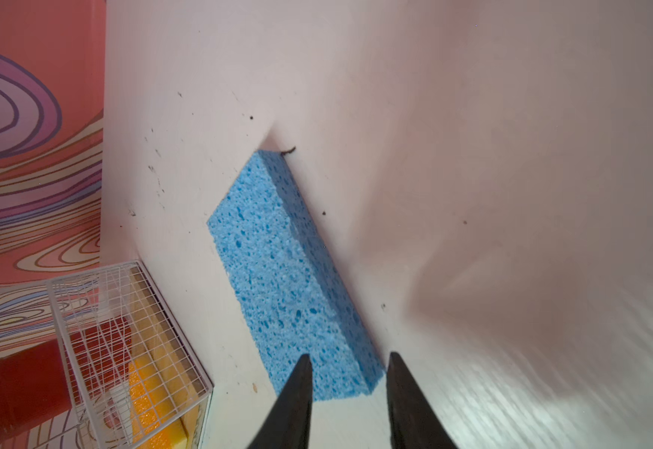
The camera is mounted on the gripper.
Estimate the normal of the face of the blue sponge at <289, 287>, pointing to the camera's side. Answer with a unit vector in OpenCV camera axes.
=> x=-0.64, y=0.17, z=-0.75
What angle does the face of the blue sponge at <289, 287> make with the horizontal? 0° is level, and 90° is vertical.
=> 0 deg
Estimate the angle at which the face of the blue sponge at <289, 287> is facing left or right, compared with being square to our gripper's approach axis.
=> 37 deg left
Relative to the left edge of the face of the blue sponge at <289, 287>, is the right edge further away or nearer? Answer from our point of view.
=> Nearer
